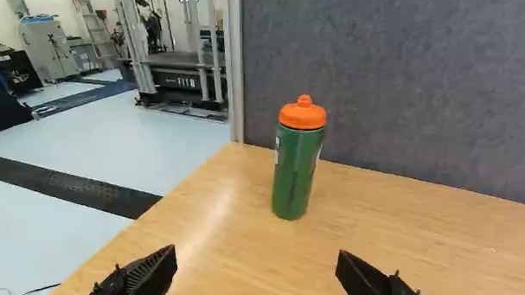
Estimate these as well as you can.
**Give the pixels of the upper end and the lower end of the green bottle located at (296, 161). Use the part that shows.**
(306, 95) and (287, 219)

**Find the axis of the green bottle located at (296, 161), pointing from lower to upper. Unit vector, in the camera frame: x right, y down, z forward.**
(0.03, -0.91, -0.41)

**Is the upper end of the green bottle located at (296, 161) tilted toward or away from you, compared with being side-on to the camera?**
Toward.

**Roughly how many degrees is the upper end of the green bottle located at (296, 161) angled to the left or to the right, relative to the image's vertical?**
Right by 9°.

